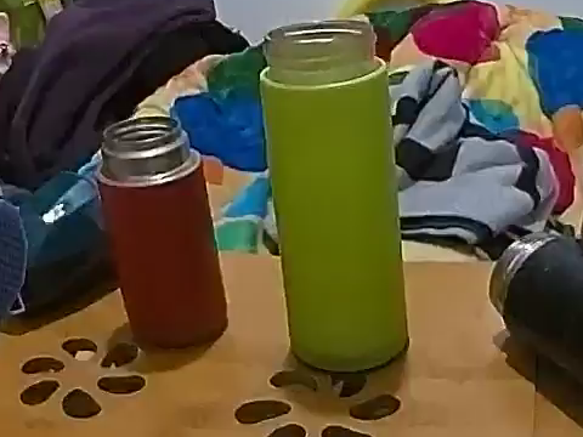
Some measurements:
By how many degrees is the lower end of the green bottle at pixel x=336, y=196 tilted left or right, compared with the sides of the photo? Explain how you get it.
Ends: lower x=344, y=371; upper x=328, y=20
Result: right by 3°
